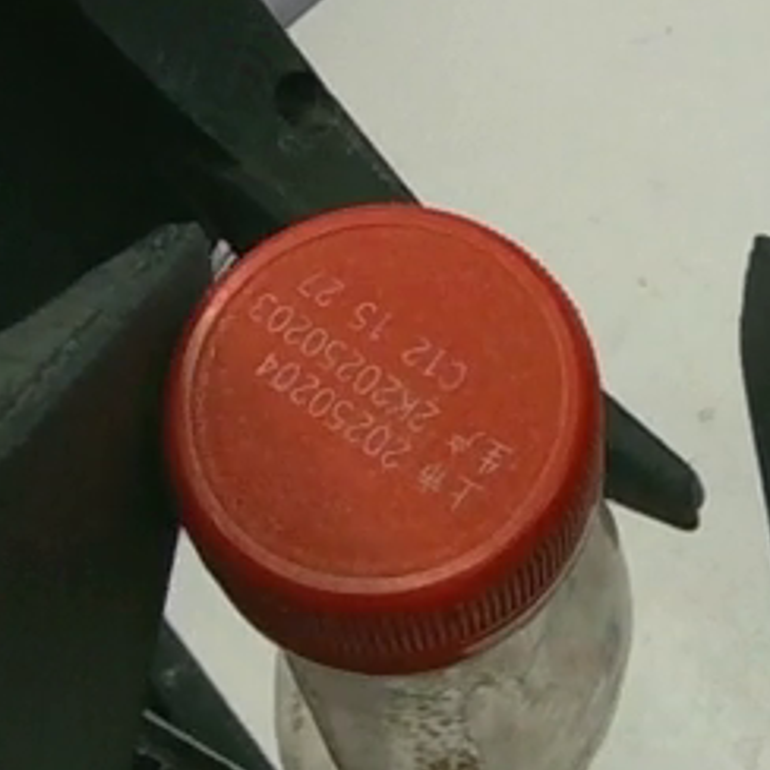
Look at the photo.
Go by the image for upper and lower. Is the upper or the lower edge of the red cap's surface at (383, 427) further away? upper
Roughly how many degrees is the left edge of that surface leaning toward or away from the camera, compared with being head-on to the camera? 6 degrees away
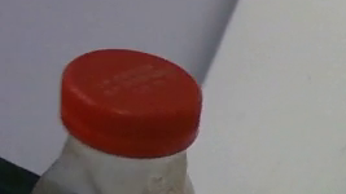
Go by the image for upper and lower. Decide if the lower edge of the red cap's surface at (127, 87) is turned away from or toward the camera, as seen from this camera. toward
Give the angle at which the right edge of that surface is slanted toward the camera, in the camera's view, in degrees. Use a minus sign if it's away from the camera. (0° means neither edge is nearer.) -3
